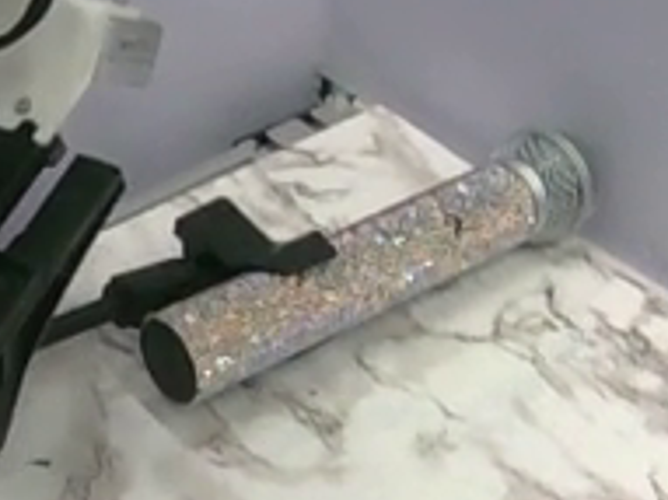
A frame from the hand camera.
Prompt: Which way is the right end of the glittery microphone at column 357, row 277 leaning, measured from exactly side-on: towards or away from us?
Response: Away from us

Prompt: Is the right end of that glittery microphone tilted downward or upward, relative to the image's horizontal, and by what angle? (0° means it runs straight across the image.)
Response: Upward by 25°

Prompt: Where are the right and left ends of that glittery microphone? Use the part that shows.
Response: column 586, row 168 and column 150, row 375

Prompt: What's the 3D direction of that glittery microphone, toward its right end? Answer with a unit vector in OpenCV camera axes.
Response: (0.72, -0.33, 0.61)

